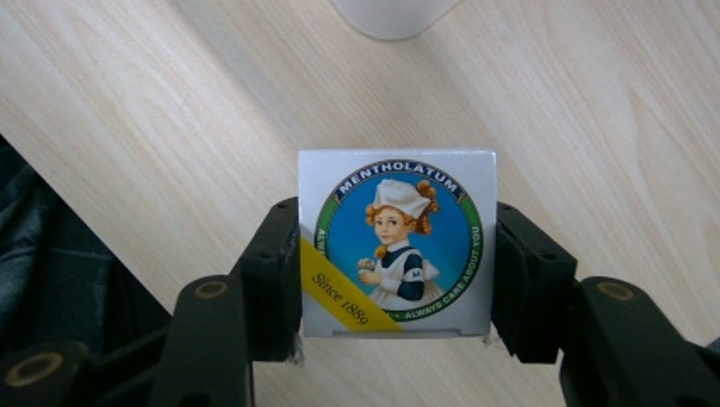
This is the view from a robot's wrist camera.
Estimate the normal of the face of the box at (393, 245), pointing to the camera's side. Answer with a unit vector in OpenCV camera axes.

[-0.01, 0.08, -1.00]

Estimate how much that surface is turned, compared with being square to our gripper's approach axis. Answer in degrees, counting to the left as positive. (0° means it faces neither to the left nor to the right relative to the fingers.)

1

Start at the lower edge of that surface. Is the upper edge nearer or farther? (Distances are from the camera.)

nearer

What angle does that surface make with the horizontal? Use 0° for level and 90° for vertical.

4°

